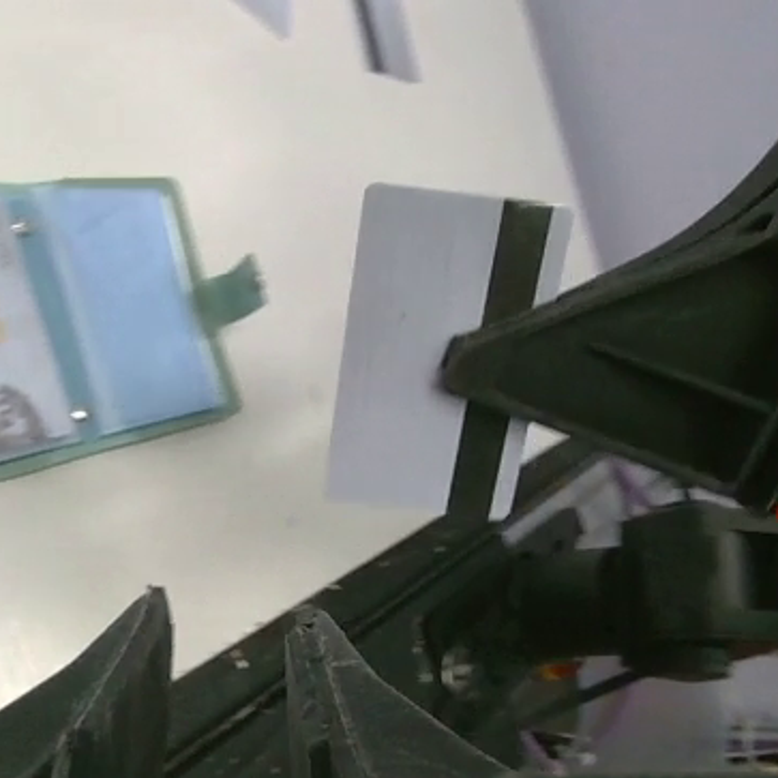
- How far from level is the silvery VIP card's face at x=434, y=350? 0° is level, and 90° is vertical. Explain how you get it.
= Normal (right, down, forward): [0.12, 0.18, -0.98]
Up: [0.78, -0.24, -0.58]
Result: 52 deg
